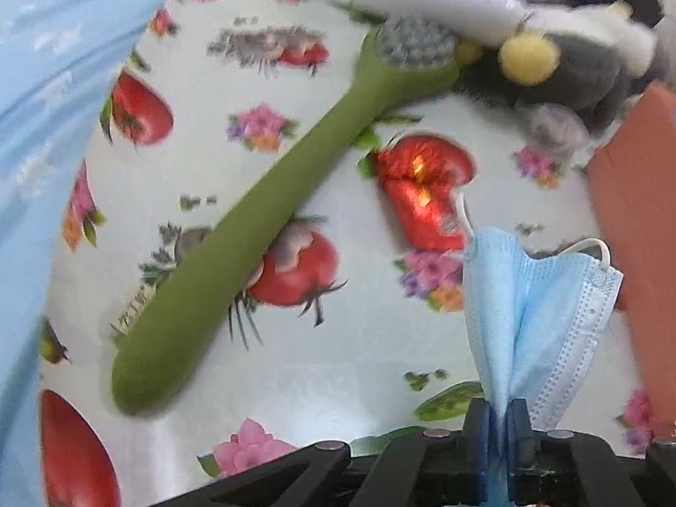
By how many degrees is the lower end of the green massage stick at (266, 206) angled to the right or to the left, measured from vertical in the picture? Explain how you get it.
Ends: lower (125, 413); upper (442, 24)
Result: 39° left

